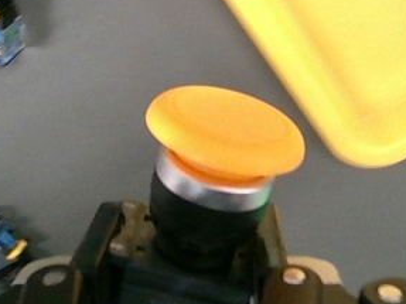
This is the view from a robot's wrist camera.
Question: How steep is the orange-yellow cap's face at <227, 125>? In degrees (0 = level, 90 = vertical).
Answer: 89 degrees

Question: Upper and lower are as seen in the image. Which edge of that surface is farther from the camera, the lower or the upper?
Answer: Upper

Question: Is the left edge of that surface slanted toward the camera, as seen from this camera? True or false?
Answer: True

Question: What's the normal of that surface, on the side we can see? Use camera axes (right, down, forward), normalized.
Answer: [0.21, -0.83, -0.52]

